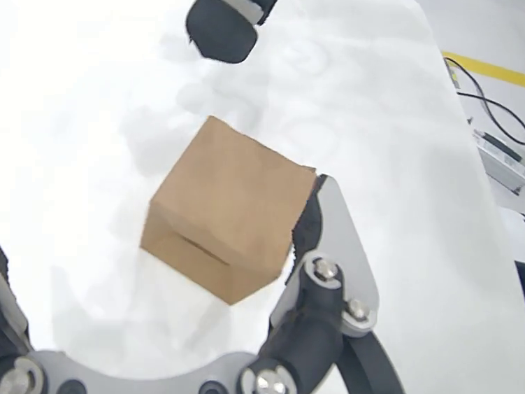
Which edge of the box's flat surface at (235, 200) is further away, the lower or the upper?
The upper edge

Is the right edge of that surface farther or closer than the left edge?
Farther

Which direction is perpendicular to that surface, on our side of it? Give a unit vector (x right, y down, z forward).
x=0.41, y=-0.40, z=-0.82

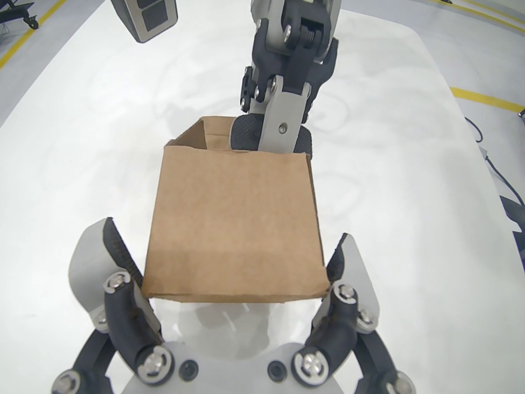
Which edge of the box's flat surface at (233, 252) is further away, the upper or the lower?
The upper edge

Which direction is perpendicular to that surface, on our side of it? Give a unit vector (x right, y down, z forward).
x=0.18, y=-0.49, z=-0.85

